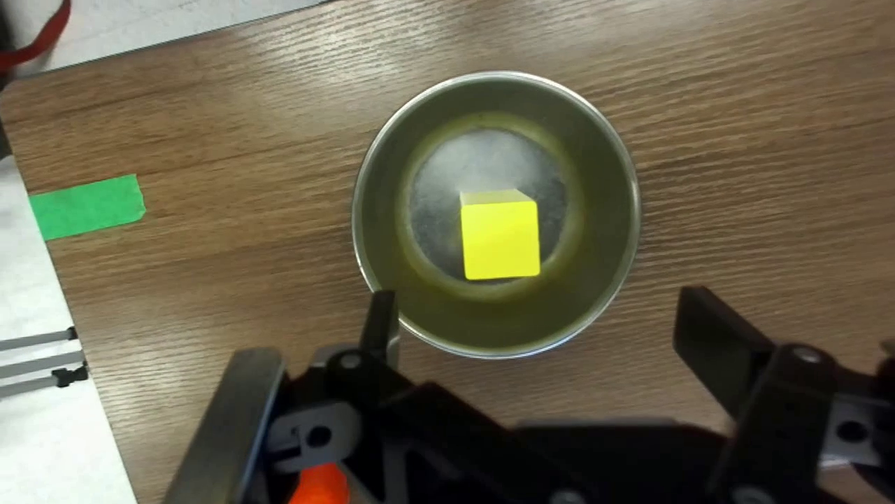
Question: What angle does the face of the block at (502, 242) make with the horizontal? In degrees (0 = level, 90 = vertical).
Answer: 2 deg

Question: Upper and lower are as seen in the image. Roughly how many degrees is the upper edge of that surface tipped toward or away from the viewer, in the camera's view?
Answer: Toward by 12 deg

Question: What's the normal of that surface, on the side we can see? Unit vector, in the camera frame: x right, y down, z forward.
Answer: x=-0.09, y=0.23, z=-0.97

